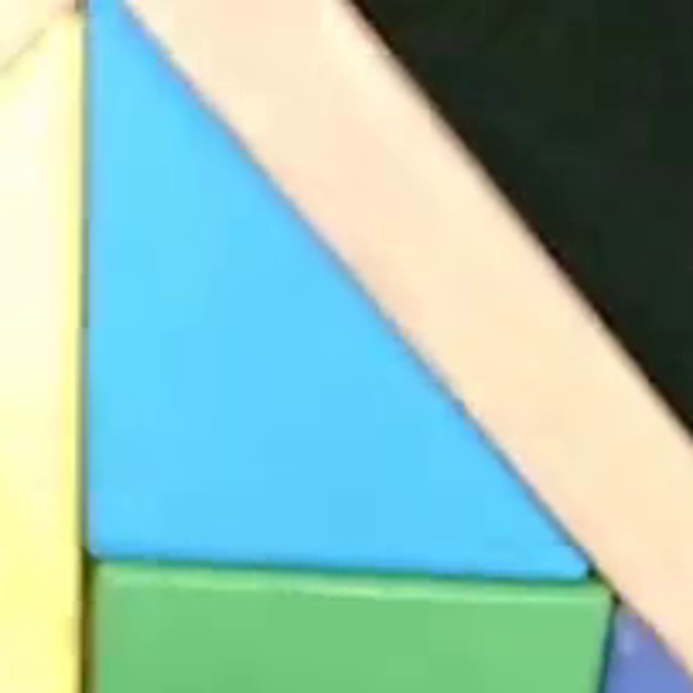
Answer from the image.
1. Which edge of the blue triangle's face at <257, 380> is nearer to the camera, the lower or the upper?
Upper.
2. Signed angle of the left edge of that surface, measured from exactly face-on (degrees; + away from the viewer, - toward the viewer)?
0
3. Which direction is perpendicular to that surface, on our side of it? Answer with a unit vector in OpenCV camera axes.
x=0.06, y=0.19, z=-0.98
